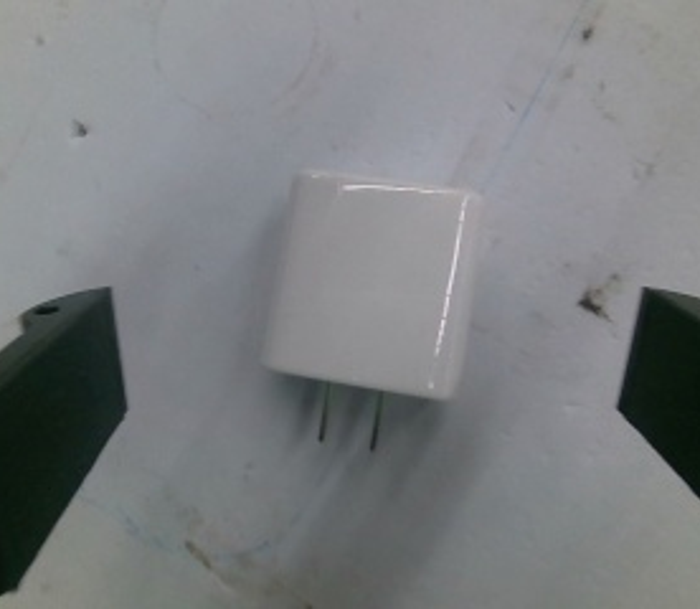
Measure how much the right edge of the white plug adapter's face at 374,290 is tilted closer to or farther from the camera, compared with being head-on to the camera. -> 2° closer to the camera
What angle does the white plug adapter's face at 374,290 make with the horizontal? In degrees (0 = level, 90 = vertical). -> 3°
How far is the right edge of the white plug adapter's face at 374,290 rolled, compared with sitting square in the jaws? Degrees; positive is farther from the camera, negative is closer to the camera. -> -8
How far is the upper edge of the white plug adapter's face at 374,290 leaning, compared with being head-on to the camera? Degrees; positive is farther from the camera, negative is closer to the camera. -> 7
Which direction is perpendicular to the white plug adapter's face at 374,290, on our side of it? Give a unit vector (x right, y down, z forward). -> x=-0.08, y=-0.10, z=-0.99
